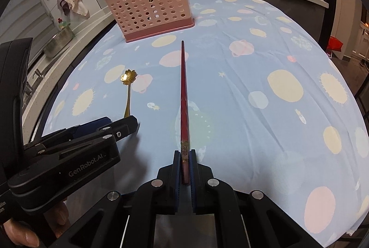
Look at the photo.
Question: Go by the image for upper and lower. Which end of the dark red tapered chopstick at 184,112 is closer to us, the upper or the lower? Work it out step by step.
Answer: Ends: lower 185,185; upper 182,40
Axis, upper to lower (right, down, forward): x=0.02, y=0.85, z=-0.52
Result: lower

